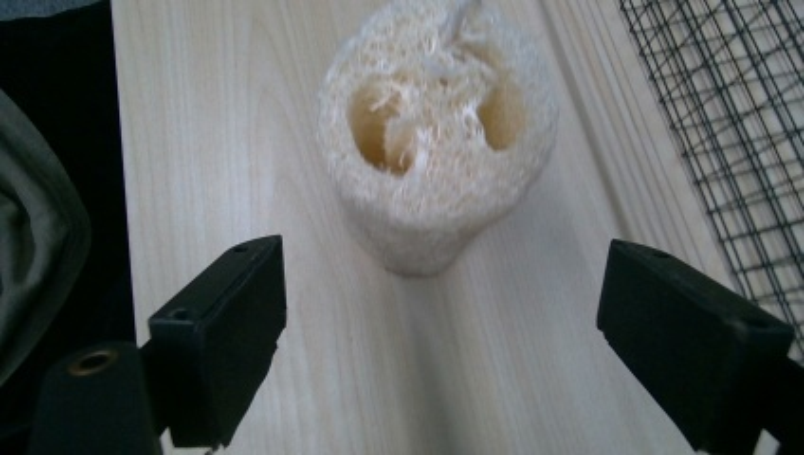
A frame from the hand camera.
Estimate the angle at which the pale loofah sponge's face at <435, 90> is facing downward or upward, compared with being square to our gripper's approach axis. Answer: up by 20 deg
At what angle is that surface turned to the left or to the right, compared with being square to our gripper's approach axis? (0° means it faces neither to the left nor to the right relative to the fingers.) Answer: left by 4 deg
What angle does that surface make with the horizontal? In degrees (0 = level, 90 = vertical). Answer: 12 deg
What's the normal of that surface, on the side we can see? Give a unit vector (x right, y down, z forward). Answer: (-0.05, -0.04, -1.00)
